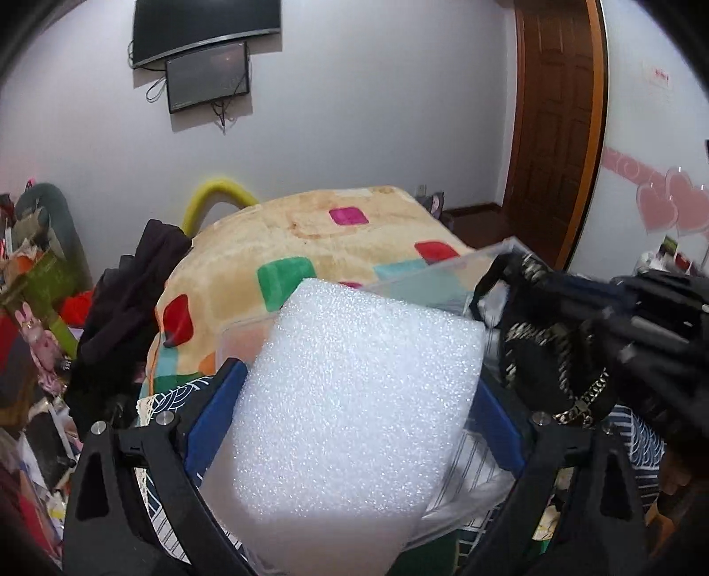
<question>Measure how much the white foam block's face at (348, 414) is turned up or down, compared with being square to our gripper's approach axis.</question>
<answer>Up by 39°.</answer>
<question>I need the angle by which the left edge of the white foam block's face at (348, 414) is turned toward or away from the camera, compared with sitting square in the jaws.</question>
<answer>Away from the camera by 6°.</answer>
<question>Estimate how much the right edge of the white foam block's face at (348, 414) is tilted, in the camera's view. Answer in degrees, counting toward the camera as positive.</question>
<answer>6</answer>
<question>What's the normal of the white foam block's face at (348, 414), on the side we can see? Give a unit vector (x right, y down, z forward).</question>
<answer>x=-0.09, y=-0.39, z=-0.92</answer>
